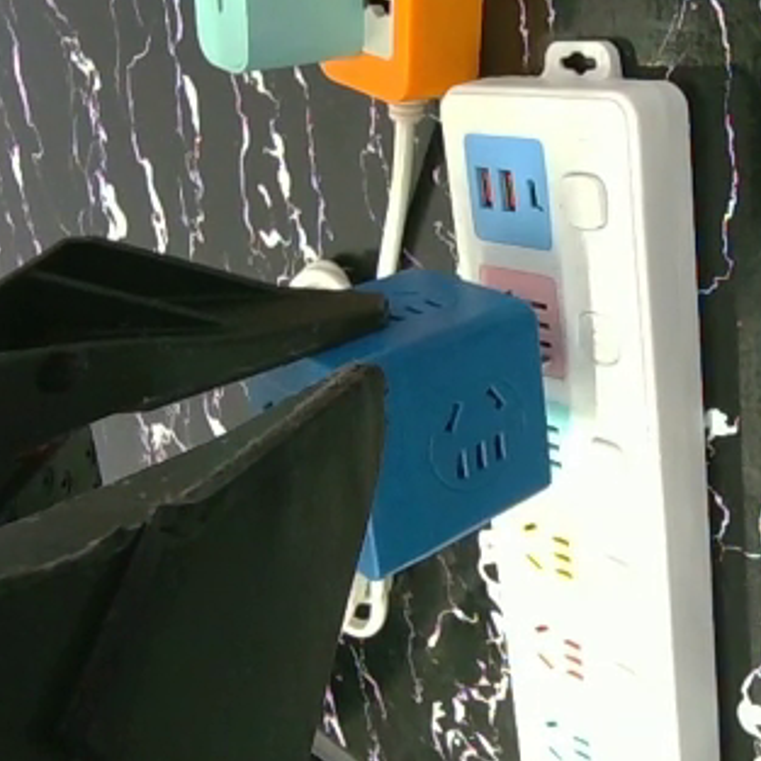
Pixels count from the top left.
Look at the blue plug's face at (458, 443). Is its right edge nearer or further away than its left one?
Further away
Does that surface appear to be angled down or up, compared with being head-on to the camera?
Down
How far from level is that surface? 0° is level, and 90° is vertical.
84 deg
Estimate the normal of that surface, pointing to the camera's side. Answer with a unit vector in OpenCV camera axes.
(0.52, 0.25, -0.82)
